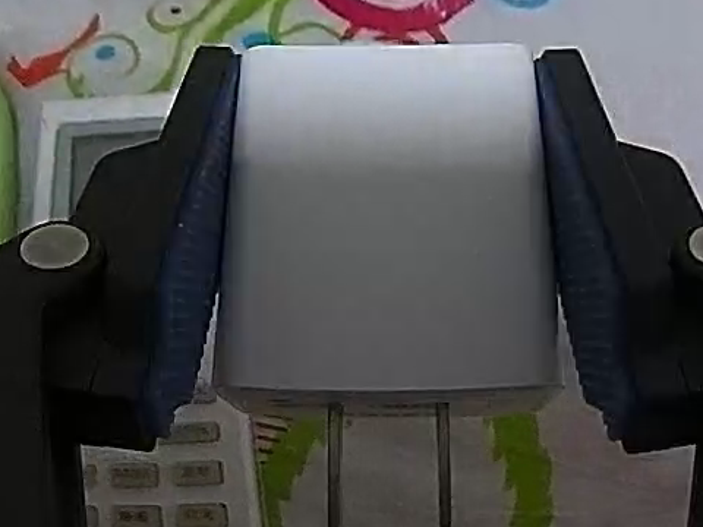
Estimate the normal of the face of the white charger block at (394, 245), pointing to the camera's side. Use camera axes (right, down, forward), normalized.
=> x=-0.08, y=-0.26, z=-0.96
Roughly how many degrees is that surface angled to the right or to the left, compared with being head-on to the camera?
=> 2 degrees to the left
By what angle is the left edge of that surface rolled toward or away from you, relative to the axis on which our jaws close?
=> 3 degrees away from me
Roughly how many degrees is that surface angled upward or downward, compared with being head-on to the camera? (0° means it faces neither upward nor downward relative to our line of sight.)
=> 16 degrees upward
